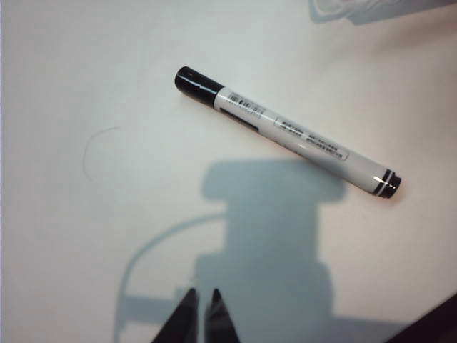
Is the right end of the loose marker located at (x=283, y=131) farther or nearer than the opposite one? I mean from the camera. Nearer
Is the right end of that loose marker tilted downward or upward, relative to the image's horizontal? Downward
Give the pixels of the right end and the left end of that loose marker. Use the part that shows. (x=397, y=190) and (x=176, y=74)
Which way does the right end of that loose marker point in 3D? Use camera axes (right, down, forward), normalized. [0.82, 0.49, -0.29]
